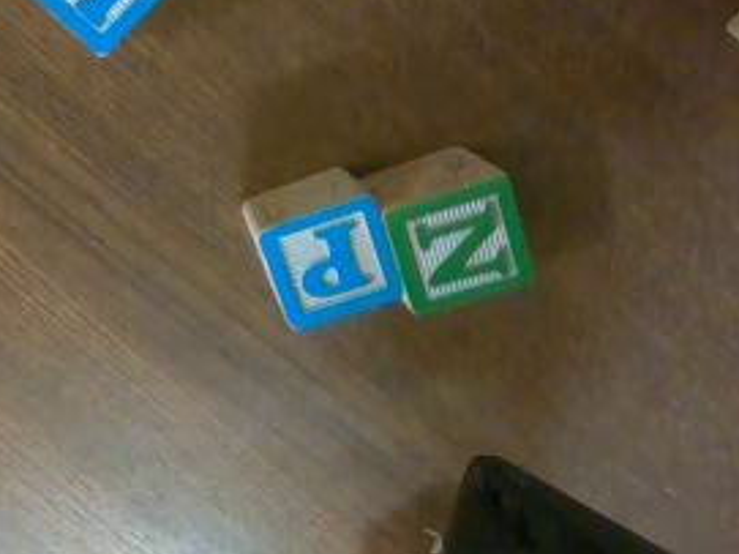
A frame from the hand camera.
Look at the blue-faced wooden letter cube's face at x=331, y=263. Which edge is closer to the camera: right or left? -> left
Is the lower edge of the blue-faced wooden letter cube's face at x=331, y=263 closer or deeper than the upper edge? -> deeper
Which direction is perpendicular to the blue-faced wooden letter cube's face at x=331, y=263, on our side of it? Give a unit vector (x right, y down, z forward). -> [0.23, 0.36, -0.90]
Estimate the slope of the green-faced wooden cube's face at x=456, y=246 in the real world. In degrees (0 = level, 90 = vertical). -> 2 deg
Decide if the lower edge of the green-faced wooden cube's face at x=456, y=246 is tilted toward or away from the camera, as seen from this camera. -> away
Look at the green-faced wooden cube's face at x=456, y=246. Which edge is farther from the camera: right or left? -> right
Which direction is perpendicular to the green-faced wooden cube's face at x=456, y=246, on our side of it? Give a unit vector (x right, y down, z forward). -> [0.21, 0.35, -0.91]
